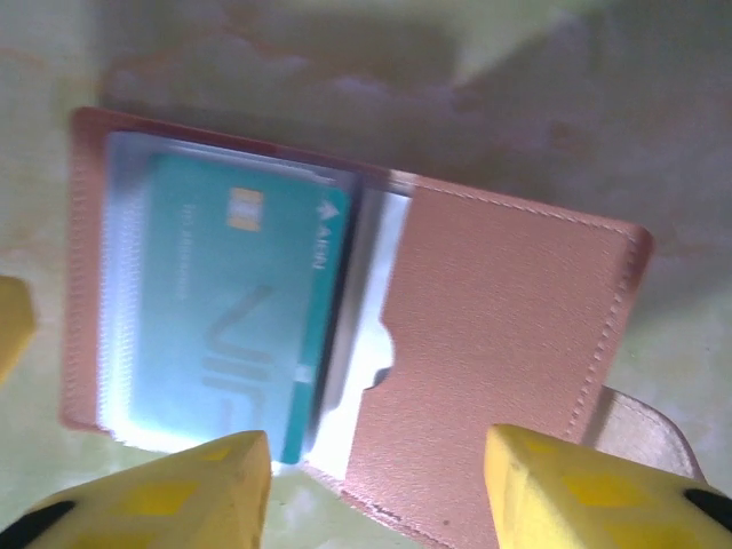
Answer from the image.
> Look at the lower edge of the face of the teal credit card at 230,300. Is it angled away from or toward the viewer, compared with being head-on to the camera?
away
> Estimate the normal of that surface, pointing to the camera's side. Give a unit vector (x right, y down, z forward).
x=-0.05, y=0.24, z=-0.97
